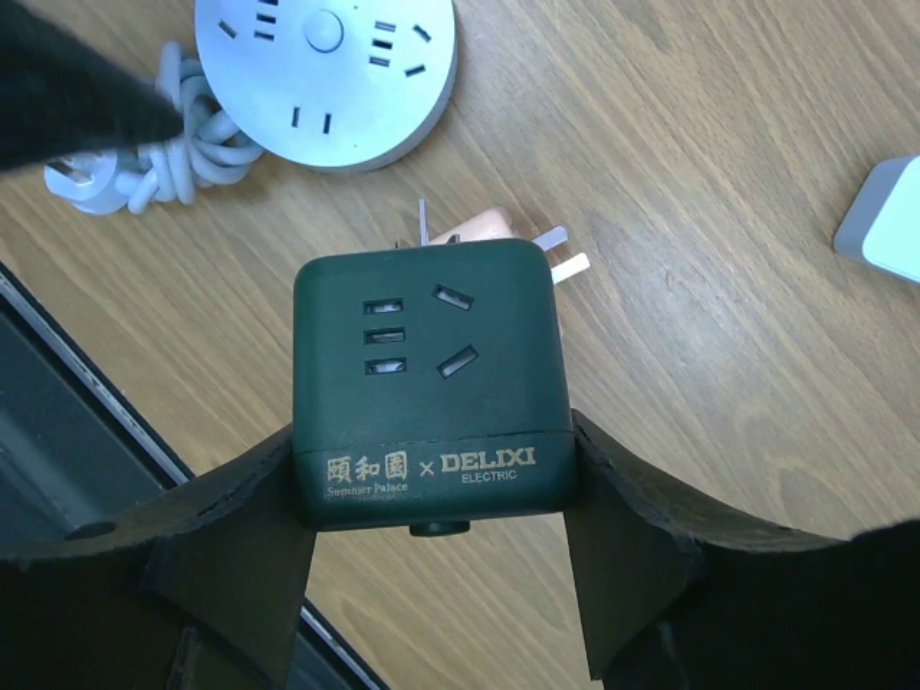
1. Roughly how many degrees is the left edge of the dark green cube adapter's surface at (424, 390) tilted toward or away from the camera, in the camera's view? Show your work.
Normal (right, down, forward): x=-0.01, y=-0.24, z=-0.97
Result: 4° away
